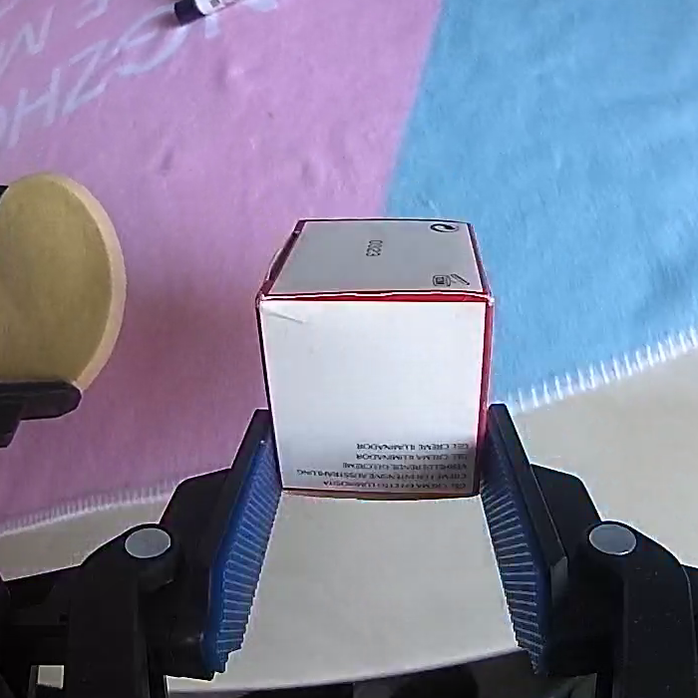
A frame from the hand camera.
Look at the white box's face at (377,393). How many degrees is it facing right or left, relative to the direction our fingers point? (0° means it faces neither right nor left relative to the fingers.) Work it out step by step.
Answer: Normal (right, down, forward): (-0.11, 0.49, -0.87)
Fingers: (0.04, -0.37, 0.93)
Result: 4 degrees left.
